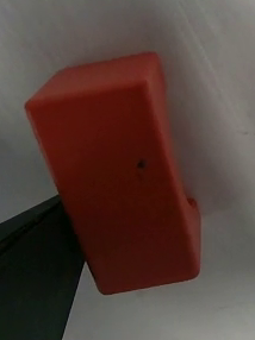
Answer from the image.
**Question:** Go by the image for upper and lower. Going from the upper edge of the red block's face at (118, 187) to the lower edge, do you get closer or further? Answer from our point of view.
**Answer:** further

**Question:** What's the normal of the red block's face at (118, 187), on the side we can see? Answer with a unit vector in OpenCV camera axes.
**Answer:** [-0.09, 0.46, -0.88]

